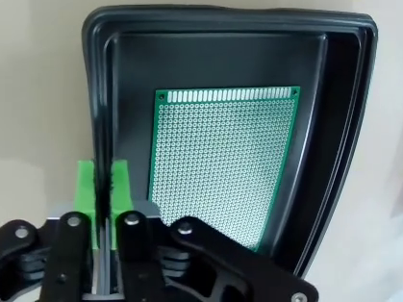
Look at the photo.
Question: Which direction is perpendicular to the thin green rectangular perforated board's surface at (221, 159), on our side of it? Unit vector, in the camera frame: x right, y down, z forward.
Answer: x=0.31, y=0.49, z=-0.82

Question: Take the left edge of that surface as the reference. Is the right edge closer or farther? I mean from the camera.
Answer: Farther.

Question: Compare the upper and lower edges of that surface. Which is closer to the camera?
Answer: Upper.

